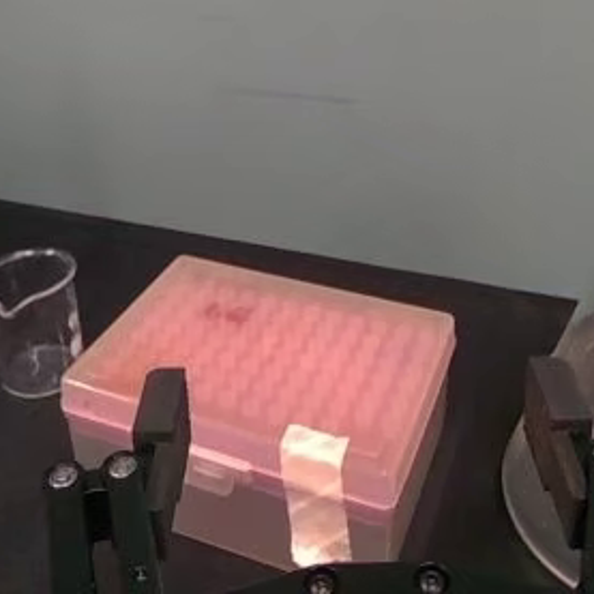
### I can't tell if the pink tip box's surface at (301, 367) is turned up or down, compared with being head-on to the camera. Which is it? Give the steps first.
Normal (right, down, forward): x=-0.01, y=-0.81, z=-0.59
Result: up

